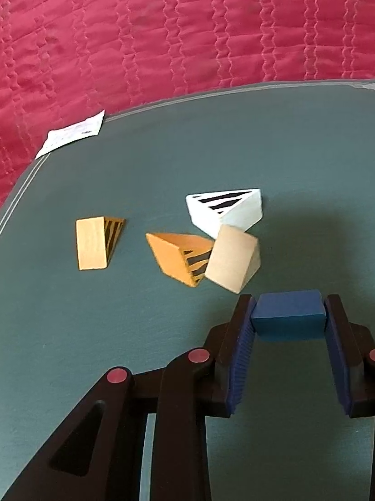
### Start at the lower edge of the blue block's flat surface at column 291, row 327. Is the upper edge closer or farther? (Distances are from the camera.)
closer

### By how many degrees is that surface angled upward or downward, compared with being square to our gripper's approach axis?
downward by 14°

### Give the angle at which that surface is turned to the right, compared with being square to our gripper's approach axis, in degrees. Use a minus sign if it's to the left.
4

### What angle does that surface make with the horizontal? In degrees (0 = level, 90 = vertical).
75°

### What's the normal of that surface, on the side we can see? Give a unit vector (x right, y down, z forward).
(-0.25, 0.55, -0.80)

